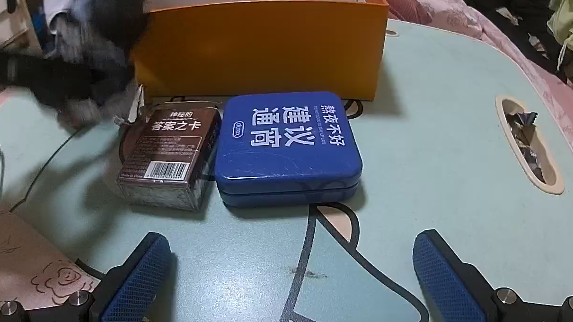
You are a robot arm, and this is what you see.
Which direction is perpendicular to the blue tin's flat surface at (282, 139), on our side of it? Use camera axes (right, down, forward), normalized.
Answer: x=-0.03, y=-0.67, z=-0.74
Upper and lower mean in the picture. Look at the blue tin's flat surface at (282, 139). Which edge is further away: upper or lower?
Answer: Upper
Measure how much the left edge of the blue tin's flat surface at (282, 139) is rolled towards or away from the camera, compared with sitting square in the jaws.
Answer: 1° away
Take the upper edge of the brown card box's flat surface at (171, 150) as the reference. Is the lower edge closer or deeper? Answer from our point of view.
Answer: Closer
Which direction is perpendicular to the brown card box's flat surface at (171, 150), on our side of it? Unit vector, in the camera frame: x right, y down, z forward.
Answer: x=-0.03, y=-0.68, z=-0.73
